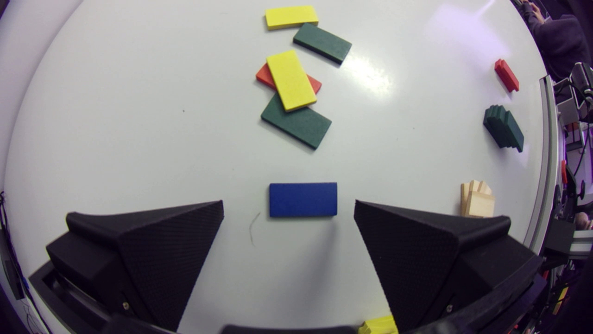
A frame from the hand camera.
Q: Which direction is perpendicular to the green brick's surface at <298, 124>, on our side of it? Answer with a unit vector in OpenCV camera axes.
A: x=0.07, y=-0.06, z=-1.00
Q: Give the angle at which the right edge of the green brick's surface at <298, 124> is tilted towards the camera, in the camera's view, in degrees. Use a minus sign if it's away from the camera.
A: -4
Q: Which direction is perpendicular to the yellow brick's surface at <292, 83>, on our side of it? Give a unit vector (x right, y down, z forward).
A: x=0.06, y=-0.07, z=-1.00
